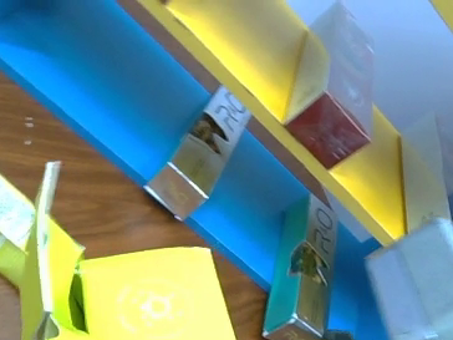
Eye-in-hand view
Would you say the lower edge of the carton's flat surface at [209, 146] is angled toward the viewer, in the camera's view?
yes
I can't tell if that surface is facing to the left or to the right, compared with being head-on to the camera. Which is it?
right
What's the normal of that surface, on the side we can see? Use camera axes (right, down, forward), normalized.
x=0.65, y=-0.54, z=-0.53
